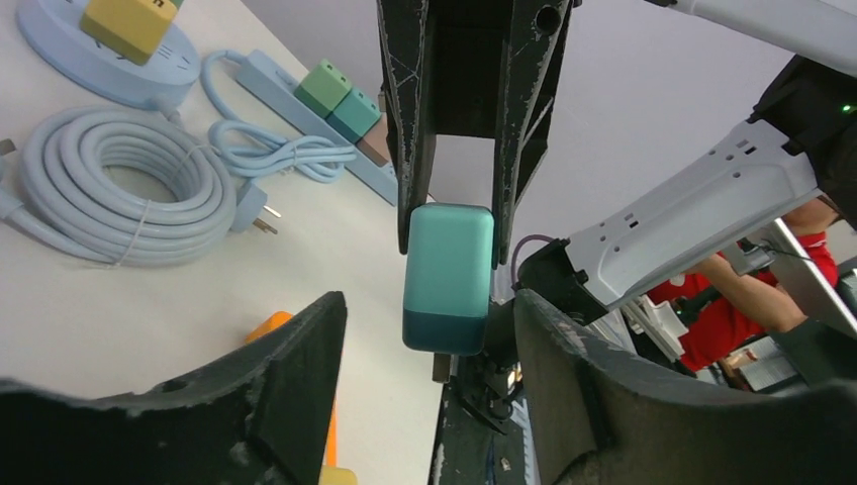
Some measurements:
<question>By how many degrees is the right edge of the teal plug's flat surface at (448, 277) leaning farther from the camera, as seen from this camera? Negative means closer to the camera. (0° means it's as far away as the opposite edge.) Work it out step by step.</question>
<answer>Normal (right, down, forward): (-0.13, 0.05, -0.99)
Result: -5</answer>
